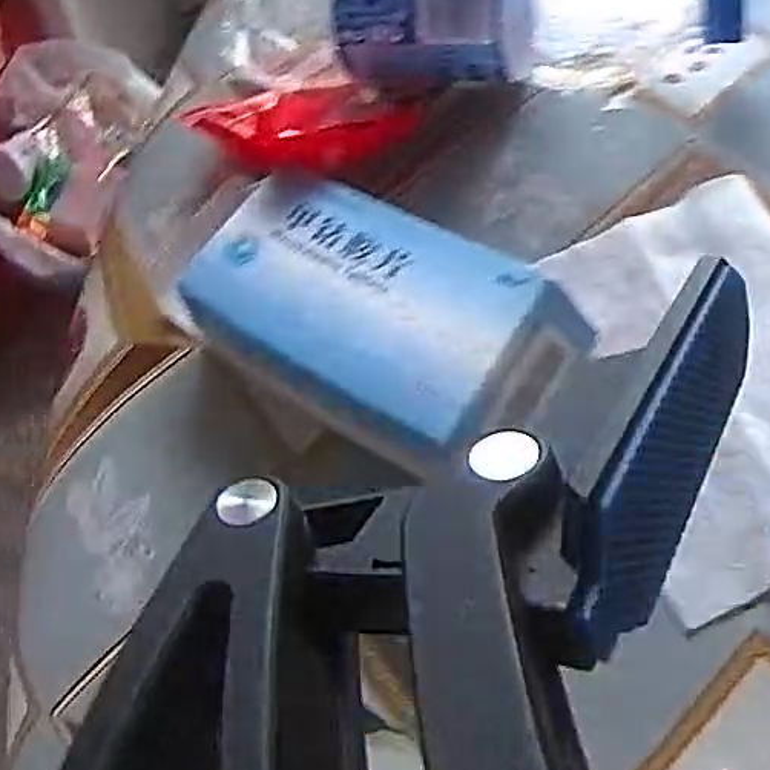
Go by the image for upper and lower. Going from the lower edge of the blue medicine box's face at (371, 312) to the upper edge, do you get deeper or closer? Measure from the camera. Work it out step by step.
Normal (right, down, forward): [-0.31, -0.56, -0.77]
Result: deeper
